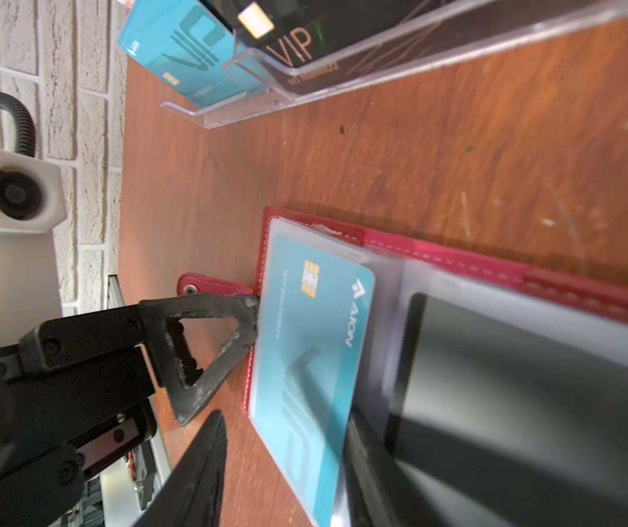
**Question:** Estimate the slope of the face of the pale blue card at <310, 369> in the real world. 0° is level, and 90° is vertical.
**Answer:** 4°

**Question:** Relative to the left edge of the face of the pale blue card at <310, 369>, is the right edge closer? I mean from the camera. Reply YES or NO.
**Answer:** YES

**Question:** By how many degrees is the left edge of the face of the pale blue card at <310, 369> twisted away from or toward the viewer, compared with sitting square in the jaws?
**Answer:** 57° away

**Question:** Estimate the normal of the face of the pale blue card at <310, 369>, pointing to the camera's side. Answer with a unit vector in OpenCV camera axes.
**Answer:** x=-0.78, y=0.02, z=-0.63

